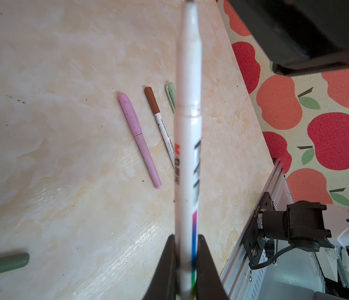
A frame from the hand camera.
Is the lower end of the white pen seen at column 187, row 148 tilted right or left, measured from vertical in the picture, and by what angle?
1 degree left.
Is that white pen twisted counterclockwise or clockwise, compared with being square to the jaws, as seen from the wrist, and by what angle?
1 degree clockwise.
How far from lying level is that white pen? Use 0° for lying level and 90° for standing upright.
25 degrees.
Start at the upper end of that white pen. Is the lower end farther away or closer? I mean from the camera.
Farther away.
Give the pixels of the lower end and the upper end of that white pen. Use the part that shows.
column 185, row 299 and column 190, row 0
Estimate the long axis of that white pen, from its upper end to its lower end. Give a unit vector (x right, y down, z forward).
(0.01, 0.96, 0.30)
